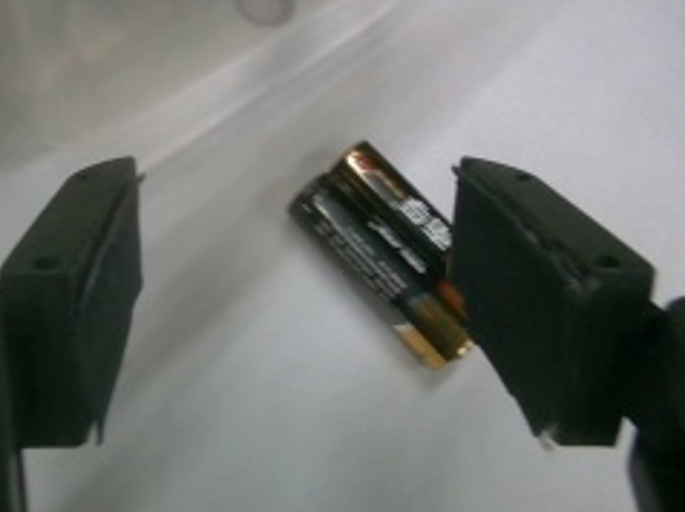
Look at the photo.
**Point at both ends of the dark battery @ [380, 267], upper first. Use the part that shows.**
[306, 187] and [461, 355]

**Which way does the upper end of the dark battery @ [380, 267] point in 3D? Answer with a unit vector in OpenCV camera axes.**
[-0.67, -0.74, 0.03]

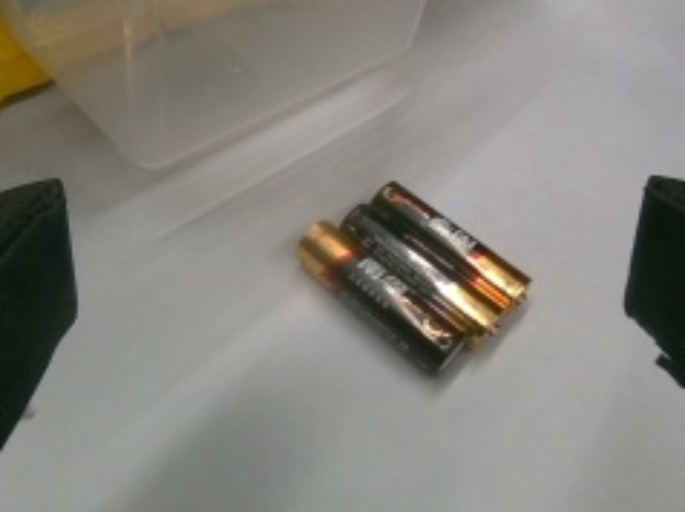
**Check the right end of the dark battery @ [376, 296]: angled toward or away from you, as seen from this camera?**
Toward

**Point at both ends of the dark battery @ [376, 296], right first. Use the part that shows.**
[452, 361] and [305, 234]

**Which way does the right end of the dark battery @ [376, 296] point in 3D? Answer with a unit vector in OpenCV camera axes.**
[0.73, 0.62, -0.30]

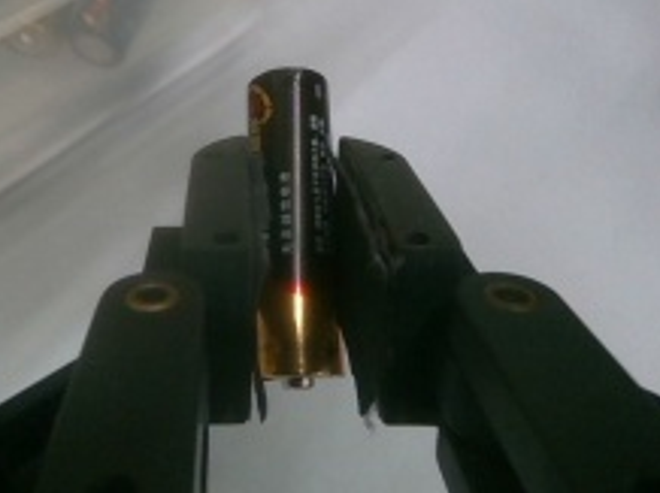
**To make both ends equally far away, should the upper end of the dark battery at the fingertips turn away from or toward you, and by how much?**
Turn it toward me by 7 degrees

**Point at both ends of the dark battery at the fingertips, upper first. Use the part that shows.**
[290, 70] and [304, 385]

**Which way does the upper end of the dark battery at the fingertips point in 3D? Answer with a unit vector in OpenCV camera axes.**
[-0.04, -1.00, 0.07]

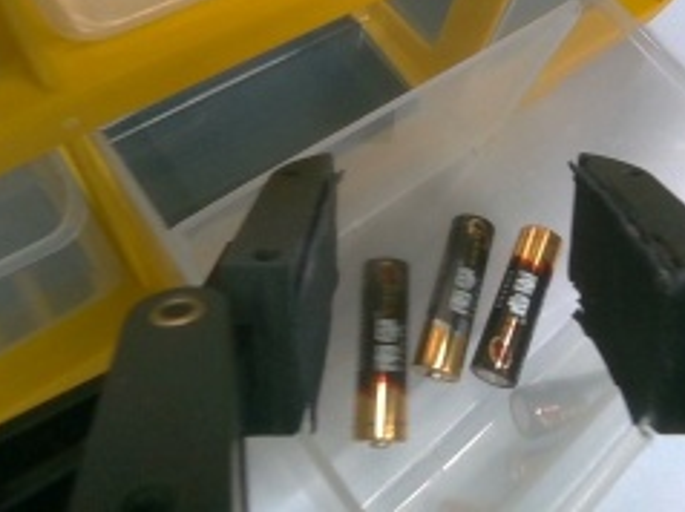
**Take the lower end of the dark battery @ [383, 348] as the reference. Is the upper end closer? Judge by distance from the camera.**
No

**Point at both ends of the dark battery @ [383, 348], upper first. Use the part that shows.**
[387, 259] and [379, 444]

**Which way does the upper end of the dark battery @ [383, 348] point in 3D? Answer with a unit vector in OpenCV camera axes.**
[0.07, -0.94, 0.34]

